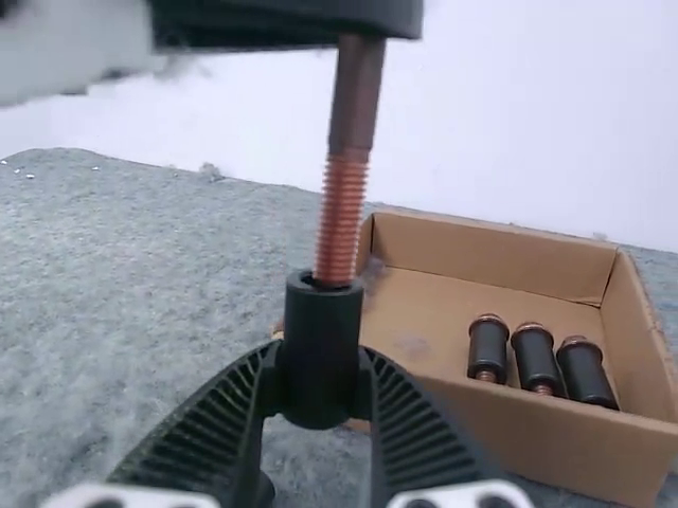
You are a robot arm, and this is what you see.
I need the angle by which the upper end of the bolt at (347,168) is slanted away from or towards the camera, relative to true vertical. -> 14 degrees away from the camera
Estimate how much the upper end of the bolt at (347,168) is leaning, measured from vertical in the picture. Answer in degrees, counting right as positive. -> 7
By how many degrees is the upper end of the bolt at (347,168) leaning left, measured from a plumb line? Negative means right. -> -6
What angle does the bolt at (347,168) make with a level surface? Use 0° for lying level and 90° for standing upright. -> 75 degrees
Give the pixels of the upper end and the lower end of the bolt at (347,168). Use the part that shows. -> (364,36) and (331,288)
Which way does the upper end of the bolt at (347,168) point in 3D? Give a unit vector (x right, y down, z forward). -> x=0.12, y=-0.96, z=-0.24
